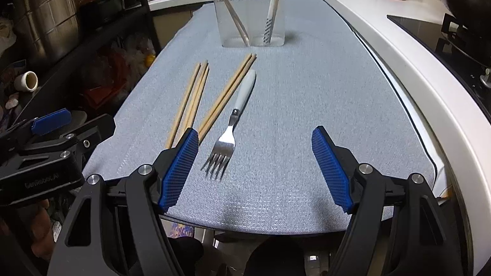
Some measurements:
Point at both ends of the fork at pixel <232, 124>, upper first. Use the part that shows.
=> <252, 69> and <212, 178>
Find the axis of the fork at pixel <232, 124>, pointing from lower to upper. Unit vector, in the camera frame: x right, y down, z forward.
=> (0.24, -0.81, 0.53)
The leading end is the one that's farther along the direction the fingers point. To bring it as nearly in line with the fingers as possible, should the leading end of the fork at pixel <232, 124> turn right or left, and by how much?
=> Turn it 13° left
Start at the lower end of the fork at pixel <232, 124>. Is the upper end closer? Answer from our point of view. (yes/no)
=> No
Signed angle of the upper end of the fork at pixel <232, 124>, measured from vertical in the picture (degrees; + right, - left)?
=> 20
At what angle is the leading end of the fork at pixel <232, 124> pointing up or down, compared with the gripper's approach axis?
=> 25° up
